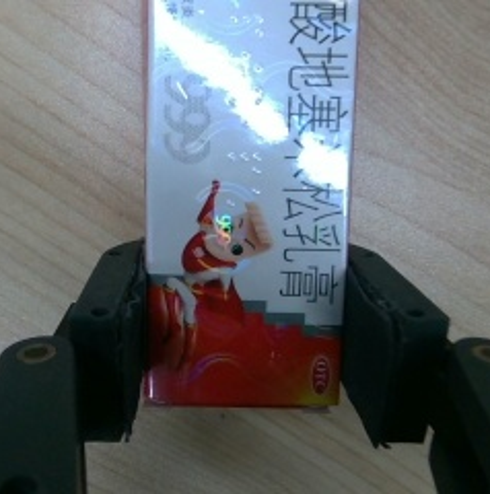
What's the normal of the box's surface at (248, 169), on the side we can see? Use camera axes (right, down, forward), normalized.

[0.02, 0.15, -0.99]

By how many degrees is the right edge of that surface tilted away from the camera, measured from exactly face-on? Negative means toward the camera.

1

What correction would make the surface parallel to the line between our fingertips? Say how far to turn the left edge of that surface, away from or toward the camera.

turn it toward the camera by 5 degrees

